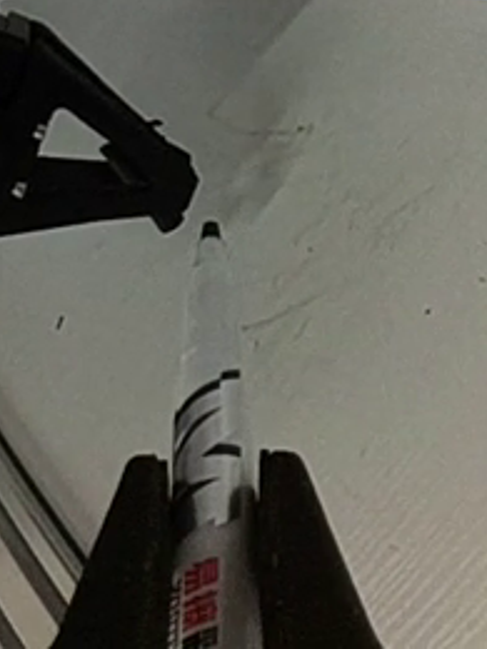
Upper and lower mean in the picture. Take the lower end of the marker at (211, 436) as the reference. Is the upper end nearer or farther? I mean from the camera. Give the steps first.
Ends: upper (208, 223); lower (213, 648)
Axis, lower to upper (right, down, forward): x=-0.04, y=-0.65, z=0.76
Result: farther
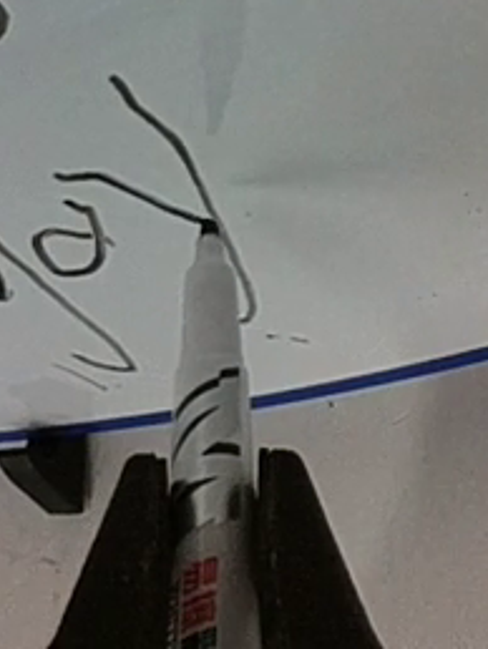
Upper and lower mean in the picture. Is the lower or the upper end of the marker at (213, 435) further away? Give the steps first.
Ends: lower (213, 648); upper (212, 222)
Axis, upper to lower (right, down, forward): x=0.03, y=0.56, z=-0.83
Result: the upper end
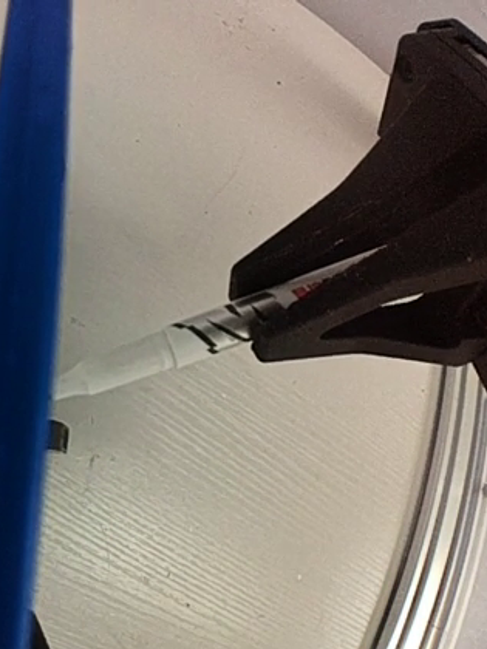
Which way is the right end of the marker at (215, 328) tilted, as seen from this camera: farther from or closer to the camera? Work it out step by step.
Ends: right (374, 254); left (54, 397)
Axis, left to right (right, down, forward): x=0.90, y=-0.40, z=0.20
Result: farther from the camera
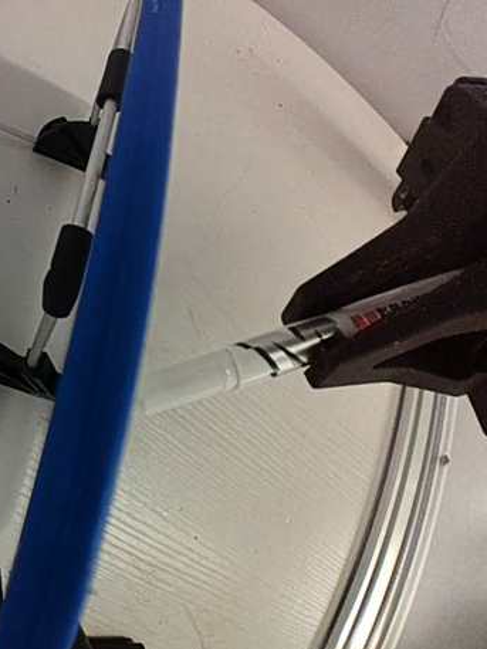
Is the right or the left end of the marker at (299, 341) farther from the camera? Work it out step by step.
Ends: right (457, 270); left (137, 403)
Axis, left to right (right, down, forward): x=0.88, y=-0.32, z=0.35
Result: the right end
